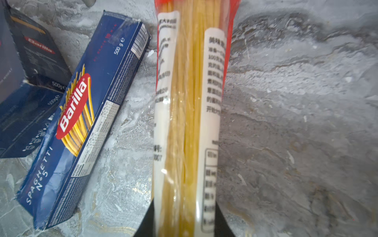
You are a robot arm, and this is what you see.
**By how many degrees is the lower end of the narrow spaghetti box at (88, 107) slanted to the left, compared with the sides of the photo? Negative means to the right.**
24

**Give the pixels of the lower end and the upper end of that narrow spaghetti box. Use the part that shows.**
(35, 229) and (129, 12)

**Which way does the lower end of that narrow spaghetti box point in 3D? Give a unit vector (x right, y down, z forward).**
x=-0.36, y=0.93, z=-0.10

